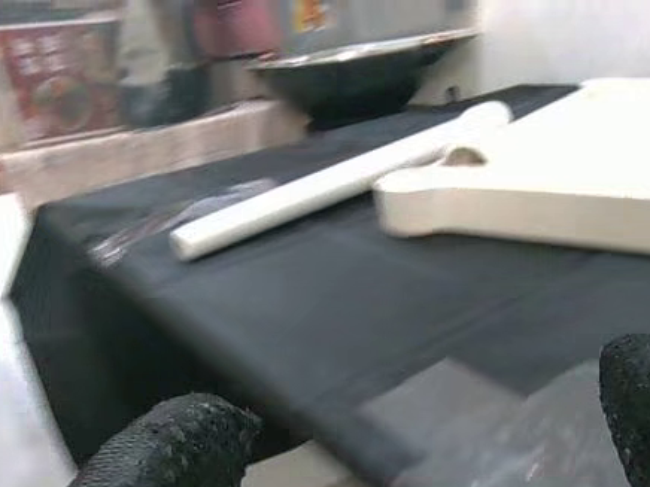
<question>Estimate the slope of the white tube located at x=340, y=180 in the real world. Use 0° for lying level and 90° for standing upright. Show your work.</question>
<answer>Ends: right x=509, y=108; left x=174, y=251
Axis, left to right (right, down, forward): [0.81, -0.39, 0.44]
Up: [-0.17, -0.93, -0.33]
Result: 5°</answer>
